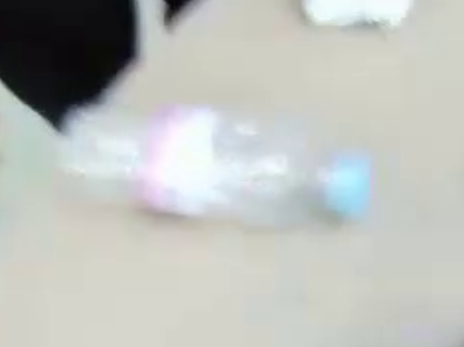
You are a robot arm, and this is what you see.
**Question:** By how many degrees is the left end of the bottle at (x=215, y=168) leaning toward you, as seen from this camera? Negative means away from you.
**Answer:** 3

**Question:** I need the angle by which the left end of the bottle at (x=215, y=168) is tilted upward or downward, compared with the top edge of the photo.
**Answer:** 7 degrees upward.

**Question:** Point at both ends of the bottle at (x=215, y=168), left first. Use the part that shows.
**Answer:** (x=61, y=153) and (x=369, y=192)

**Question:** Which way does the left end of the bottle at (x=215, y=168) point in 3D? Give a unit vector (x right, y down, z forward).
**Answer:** [-0.98, -0.16, -0.07]

